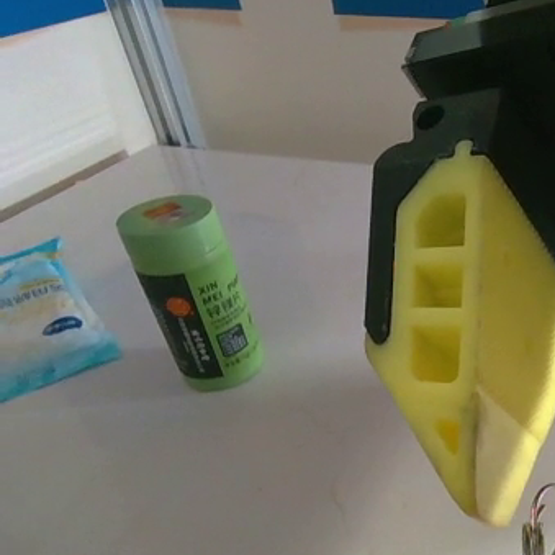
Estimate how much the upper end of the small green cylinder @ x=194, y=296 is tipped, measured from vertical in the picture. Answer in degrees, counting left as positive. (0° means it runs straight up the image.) 21
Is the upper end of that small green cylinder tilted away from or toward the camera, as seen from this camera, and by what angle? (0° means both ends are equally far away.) toward by 27 degrees
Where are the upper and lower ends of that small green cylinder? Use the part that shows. x=157, y=198 and x=230, y=388
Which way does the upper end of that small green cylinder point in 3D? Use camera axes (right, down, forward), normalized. (-0.22, -0.86, -0.45)
